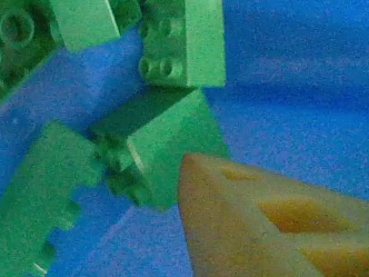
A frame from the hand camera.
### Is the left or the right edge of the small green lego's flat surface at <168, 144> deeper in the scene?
the right edge

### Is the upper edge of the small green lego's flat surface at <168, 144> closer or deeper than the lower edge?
closer

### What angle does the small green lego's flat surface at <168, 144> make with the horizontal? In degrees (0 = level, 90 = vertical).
0 deg

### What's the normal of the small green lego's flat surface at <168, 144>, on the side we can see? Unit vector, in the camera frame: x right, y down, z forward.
x=0.60, y=0.12, z=-0.79

